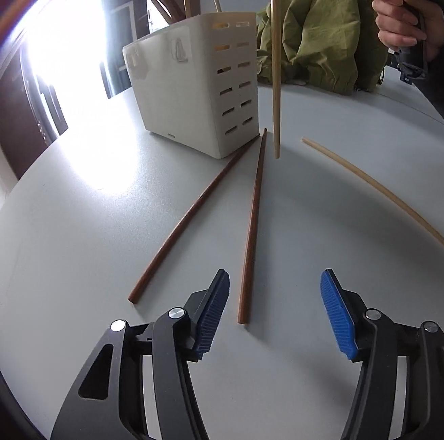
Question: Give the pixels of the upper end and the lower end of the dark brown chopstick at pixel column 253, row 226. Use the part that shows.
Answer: column 265, row 128 and column 244, row 324

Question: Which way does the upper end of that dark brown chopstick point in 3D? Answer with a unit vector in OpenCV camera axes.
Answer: [0.18, -0.79, 0.59]

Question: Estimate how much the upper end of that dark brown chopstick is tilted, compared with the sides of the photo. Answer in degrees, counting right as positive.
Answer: 6

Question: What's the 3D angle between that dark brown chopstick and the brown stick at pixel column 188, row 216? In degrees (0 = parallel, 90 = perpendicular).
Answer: 20 degrees

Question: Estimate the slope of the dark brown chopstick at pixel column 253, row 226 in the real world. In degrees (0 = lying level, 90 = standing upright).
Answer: 0 degrees

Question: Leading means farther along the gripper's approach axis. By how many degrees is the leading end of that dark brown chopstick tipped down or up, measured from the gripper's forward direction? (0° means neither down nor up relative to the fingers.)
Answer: up by 38 degrees

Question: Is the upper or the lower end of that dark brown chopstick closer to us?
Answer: lower

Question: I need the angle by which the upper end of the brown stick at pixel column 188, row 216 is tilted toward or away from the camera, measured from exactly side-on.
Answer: away by 30 degrees

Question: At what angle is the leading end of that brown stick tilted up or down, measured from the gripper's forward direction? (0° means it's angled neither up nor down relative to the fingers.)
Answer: up by 38 degrees

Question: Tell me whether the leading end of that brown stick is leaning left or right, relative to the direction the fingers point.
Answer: right

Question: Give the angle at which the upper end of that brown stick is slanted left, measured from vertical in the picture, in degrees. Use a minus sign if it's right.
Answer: -37

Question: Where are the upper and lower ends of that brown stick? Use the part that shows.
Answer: column 256, row 136 and column 132, row 302

